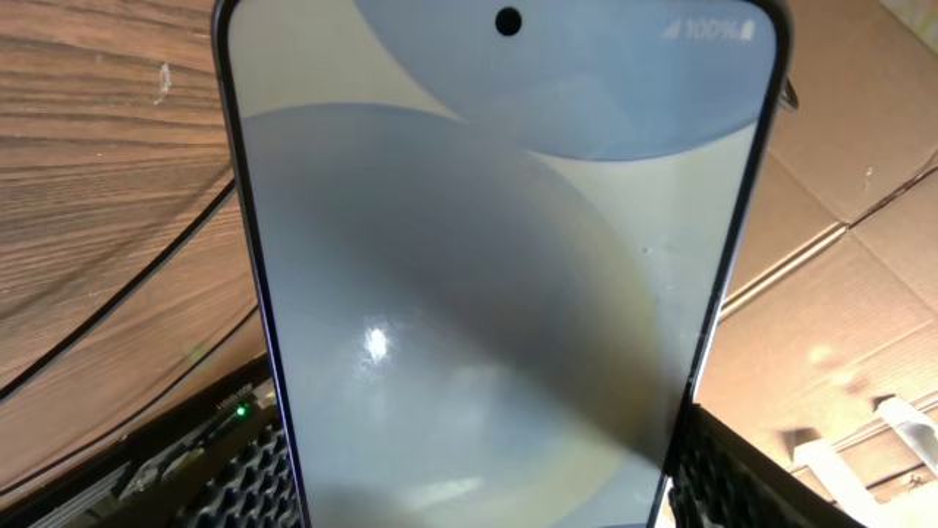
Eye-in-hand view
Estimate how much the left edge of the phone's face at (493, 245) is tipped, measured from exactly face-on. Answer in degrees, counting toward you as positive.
0

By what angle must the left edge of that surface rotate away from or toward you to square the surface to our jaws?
Turn it 2 deg toward me

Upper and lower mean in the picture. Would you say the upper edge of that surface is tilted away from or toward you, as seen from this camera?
Toward me

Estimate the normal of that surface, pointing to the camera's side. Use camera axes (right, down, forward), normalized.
x=-0.05, y=0.42, z=-0.91

